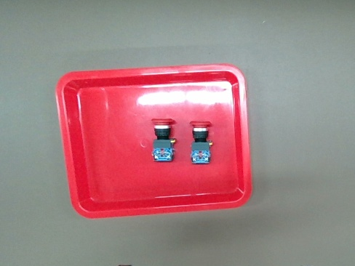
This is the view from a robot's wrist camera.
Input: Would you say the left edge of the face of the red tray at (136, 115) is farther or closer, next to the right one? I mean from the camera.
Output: farther
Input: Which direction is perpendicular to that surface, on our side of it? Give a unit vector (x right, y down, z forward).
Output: (-0.13, 0.02, -0.99)
